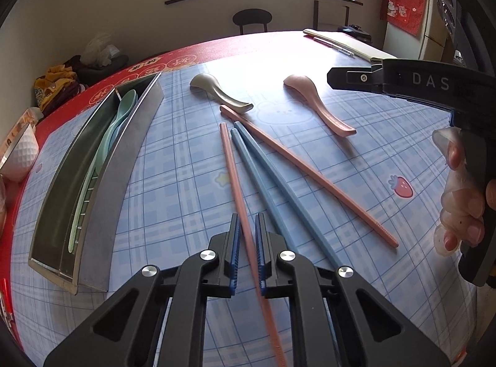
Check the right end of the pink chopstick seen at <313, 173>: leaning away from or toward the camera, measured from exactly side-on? toward
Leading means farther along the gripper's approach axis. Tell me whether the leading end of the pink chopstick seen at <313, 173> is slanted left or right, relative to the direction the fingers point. left
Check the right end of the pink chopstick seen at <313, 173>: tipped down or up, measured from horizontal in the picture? down
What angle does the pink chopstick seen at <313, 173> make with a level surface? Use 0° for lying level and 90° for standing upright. 0°
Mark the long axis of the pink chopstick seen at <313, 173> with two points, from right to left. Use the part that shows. <398, 246> and <220, 106>
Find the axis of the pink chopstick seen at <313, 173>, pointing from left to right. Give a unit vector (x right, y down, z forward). [0.64, 0.61, -0.46]
